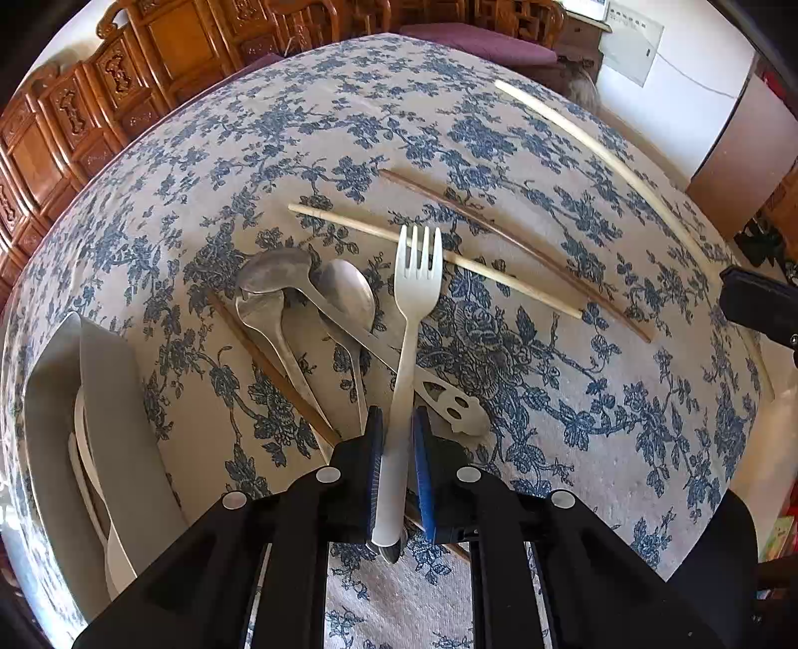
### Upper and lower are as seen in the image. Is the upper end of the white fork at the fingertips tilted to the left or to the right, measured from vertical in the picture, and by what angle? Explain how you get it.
Ends: upper [423, 226]; lower [384, 547]
Result: To the right by 7°.

